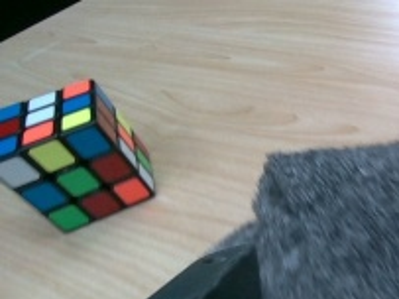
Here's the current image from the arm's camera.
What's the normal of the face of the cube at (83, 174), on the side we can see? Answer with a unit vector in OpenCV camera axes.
x=0.14, y=0.49, z=-0.86
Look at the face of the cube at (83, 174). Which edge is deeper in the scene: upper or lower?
Lower
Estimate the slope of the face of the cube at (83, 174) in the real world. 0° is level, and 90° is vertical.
89 deg
